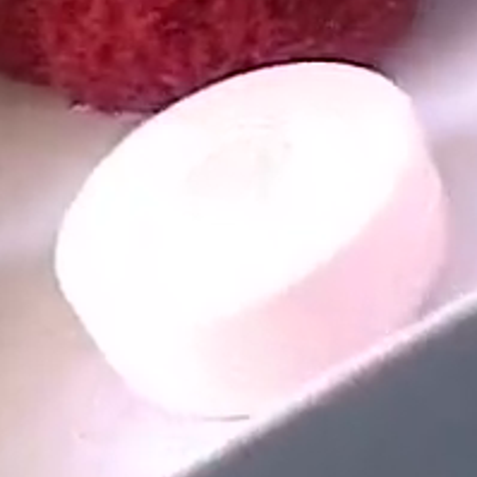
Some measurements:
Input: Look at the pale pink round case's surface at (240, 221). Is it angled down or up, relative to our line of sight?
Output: Up.
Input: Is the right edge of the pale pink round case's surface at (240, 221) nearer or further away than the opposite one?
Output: Nearer.
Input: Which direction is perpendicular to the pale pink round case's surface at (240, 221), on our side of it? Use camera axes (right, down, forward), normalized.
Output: [-0.36, -0.68, -0.64]
